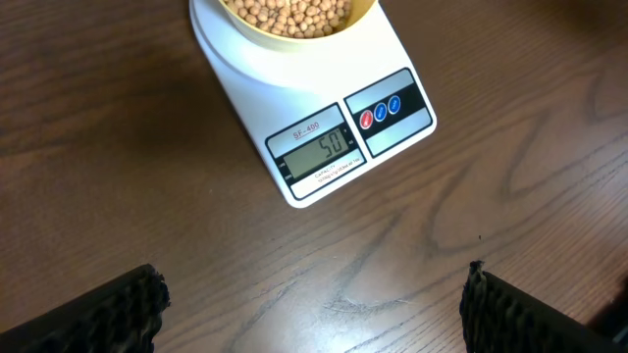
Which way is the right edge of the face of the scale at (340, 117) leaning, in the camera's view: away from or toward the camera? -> Away
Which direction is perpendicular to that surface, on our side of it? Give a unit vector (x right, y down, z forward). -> x=0.24, y=0.00, z=-0.97
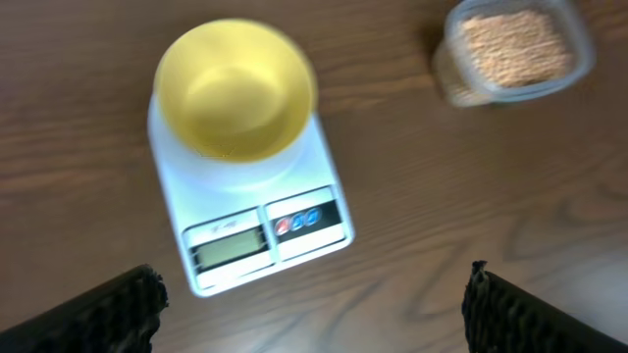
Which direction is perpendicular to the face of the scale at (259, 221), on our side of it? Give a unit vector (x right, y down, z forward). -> x=0.24, y=-0.10, z=-0.97
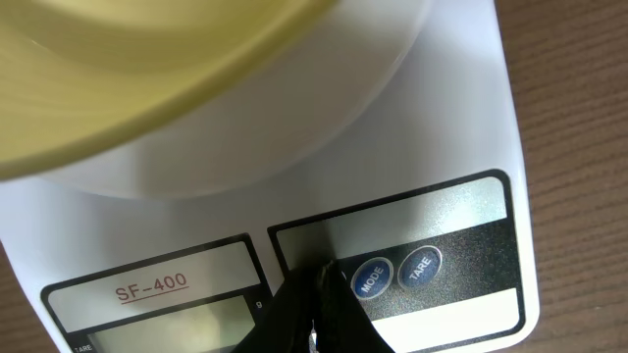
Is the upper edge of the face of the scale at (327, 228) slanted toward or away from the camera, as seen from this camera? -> Toward
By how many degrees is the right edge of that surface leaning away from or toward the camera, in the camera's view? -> 2 degrees away
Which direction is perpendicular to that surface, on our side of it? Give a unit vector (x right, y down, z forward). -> x=-0.01, y=0.24, z=-0.97
